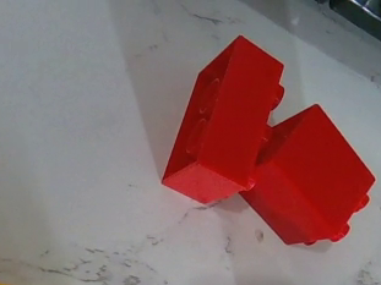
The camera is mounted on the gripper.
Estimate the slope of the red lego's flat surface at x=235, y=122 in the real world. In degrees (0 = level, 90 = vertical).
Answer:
3°
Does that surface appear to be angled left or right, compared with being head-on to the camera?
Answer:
right
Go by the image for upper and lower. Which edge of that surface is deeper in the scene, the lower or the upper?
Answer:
upper
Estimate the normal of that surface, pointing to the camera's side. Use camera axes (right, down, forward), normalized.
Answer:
(0.36, -0.29, -0.89)
